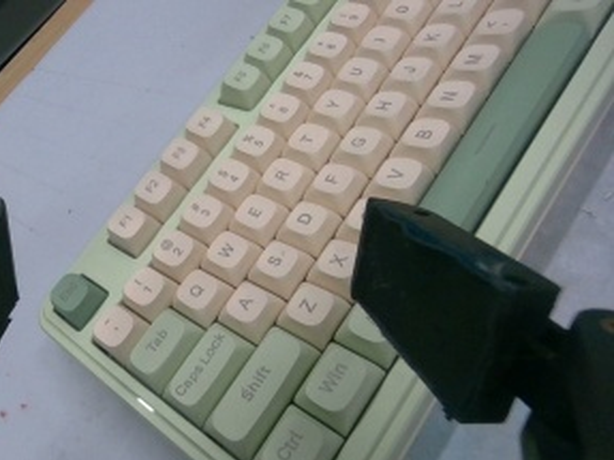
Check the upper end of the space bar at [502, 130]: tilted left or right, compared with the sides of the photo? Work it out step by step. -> Ends: upper [573, 21]; lower [445, 219]
Result: Right.
